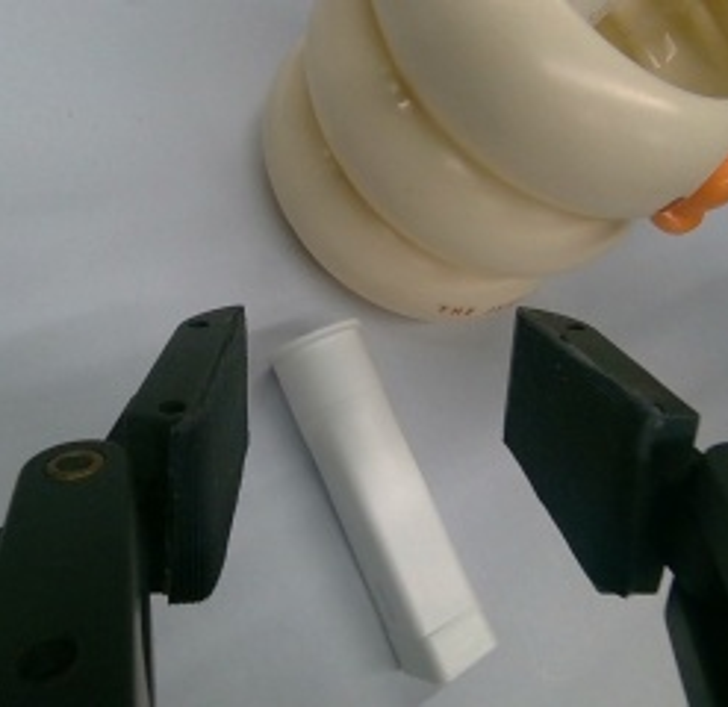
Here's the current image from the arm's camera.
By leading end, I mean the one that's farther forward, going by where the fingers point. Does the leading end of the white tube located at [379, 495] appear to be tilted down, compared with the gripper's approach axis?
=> No.
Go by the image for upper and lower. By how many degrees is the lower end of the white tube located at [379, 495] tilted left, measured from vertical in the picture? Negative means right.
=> -23
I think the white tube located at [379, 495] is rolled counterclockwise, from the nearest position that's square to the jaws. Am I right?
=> Yes.
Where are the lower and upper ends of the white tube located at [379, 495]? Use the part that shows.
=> [457, 677] and [309, 333]
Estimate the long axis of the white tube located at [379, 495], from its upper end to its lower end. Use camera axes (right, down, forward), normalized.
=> x=0.40, y=0.92, z=-0.05
